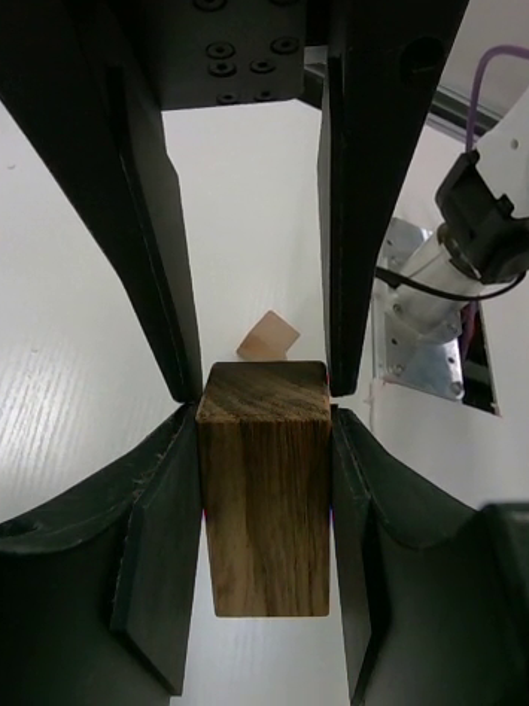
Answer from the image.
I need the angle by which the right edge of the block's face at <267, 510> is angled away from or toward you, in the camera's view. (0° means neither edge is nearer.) 3° toward.
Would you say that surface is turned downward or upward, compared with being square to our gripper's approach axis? Up.
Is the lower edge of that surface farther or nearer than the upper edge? Farther.
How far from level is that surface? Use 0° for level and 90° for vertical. 59°.
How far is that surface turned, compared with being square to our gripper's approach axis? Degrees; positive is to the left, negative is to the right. 1
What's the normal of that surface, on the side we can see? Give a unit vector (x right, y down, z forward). x=-0.05, y=0.38, z=-0.92
